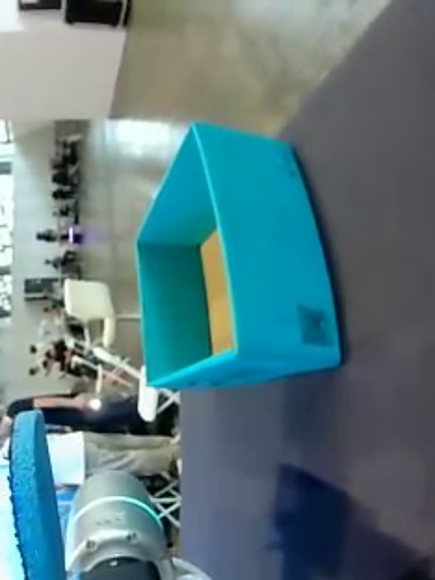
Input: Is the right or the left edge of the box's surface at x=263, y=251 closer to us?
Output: The left edge.
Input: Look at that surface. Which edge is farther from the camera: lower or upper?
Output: The upper edge.
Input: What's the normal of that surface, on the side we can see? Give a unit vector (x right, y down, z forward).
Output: x=0.42, y=-0.33, z=-0.85
